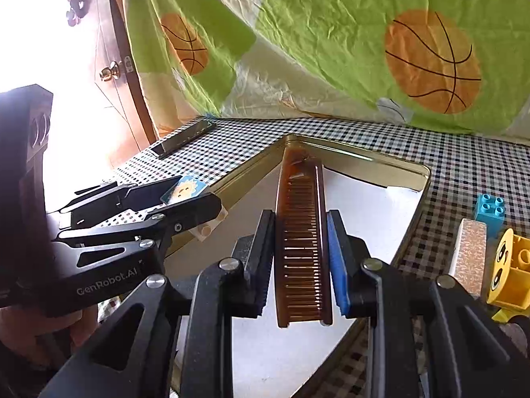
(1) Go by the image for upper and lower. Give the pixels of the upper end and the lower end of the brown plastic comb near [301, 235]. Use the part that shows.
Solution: [299, 142] and [304, 327]
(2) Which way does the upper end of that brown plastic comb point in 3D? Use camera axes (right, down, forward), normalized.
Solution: x=0.06, y=-0.87, z=0.49
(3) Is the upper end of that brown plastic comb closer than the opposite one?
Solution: No
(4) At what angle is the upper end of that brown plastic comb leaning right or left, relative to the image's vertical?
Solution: Left by 2°
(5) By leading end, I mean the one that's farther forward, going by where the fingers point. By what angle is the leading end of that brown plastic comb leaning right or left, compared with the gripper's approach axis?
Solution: Left by 1°
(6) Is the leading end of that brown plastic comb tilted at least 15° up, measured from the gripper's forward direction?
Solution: Yes
